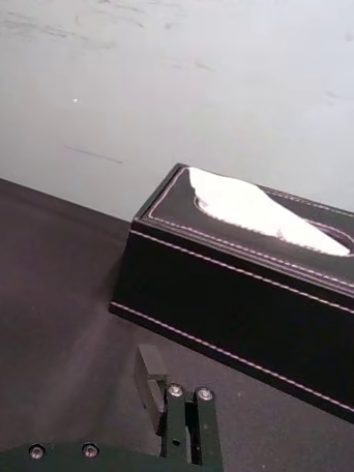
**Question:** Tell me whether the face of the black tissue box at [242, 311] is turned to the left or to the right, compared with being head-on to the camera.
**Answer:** left

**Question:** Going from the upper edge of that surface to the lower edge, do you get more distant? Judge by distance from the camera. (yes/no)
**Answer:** yes

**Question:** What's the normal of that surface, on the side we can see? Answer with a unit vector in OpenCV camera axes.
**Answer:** (-0.26, 0.47, -0.85)

